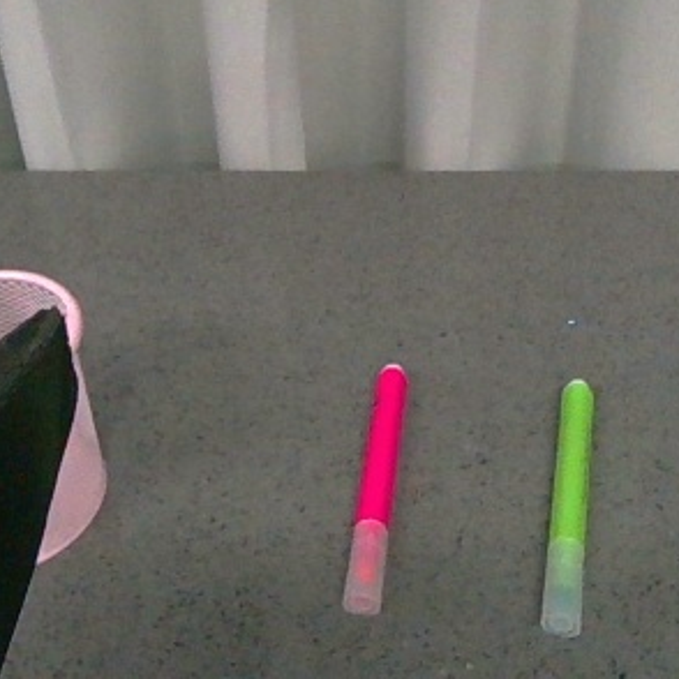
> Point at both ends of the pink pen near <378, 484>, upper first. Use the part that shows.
<395, 365> and <359, 614>
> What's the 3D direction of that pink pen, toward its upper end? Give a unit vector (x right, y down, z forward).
(0.15, -0.69, 0.71)
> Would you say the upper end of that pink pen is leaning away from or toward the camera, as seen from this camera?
Away.
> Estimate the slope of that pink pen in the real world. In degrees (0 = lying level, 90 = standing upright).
2 deg.
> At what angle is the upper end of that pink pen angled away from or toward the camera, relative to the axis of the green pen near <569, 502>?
0 deg.
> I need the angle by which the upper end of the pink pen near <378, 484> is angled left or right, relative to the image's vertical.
Right by 8 deg.
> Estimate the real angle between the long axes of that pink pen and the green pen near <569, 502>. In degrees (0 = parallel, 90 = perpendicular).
7 deg.
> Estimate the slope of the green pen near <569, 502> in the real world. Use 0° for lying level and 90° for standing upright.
0 deg.
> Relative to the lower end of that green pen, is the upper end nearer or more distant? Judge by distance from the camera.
More distant.
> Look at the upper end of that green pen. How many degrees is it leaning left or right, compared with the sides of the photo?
Right by 4 deg.
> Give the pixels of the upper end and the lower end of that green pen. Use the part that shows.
<578, 379> and <559, 635>
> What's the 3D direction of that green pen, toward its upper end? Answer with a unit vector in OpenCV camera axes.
(0.26, -0.66, 0.70)
